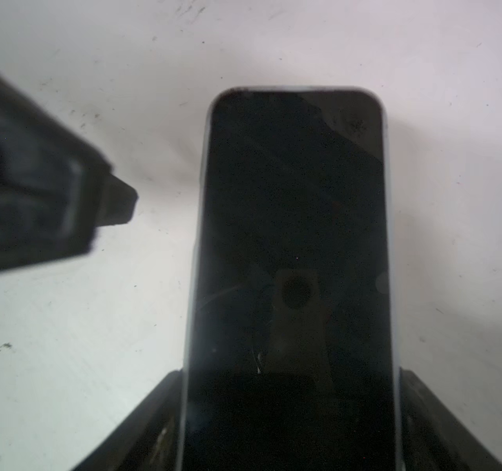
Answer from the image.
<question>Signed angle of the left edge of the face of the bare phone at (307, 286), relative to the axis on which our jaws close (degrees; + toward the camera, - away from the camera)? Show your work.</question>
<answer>Normal (right, down, forward): (-0.16, -0.20, -0.97)
Line between the fingertips: (0.99, 0.00, -0.12)
Result: -2</answer>
